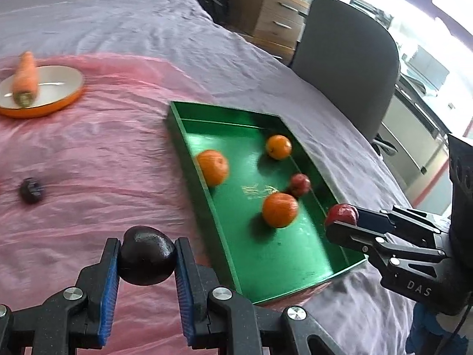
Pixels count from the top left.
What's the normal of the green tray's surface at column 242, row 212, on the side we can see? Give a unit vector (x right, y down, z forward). x=0.41, y=-0.66, z=-0.63
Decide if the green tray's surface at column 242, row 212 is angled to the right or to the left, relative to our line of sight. right
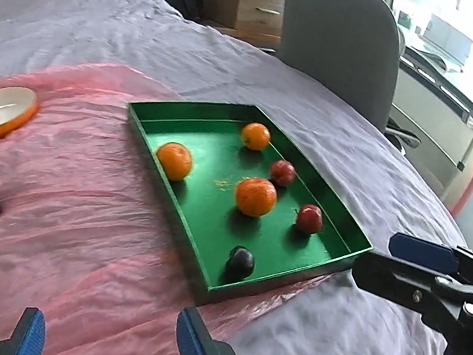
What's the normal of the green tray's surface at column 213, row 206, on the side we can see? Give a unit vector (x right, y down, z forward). x=0.29, y=-0.76, z=-0.58
